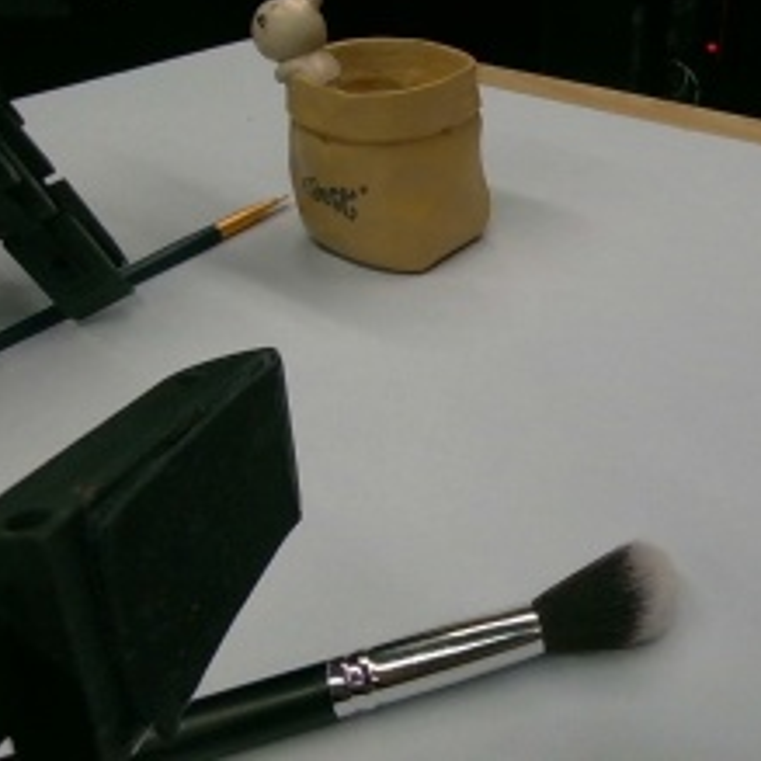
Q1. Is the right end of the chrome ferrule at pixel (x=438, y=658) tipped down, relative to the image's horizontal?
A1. No.

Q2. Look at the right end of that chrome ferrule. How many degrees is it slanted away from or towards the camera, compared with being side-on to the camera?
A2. 3° towards.

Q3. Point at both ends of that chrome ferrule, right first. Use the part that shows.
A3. (x=539, y=629) and (x=328, y=689)

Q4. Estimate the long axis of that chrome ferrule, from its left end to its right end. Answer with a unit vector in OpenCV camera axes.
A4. x=0.98, y=-0.20, z=-0.05

